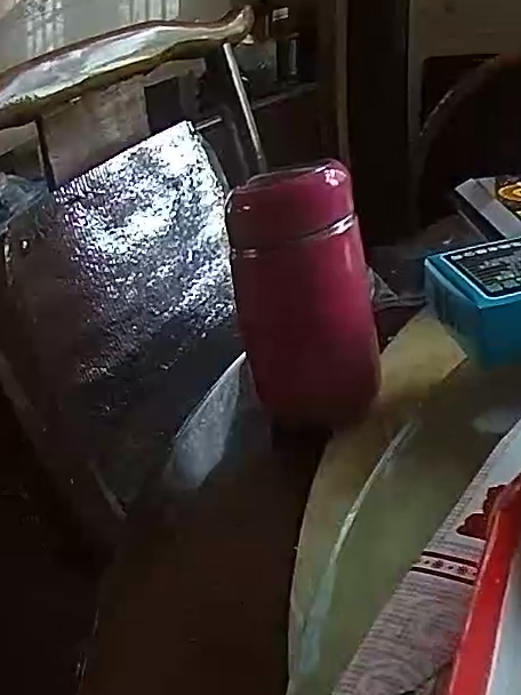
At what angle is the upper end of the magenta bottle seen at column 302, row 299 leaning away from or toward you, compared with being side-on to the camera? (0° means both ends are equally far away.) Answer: Toward me by 15 deg.
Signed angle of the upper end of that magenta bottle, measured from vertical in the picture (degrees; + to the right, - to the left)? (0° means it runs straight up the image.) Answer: -11
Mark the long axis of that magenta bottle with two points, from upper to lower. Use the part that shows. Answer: column 282, row 167 and column 332, row 430
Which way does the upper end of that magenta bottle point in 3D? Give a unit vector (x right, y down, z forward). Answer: (-0.29, -0.91, -0.30)
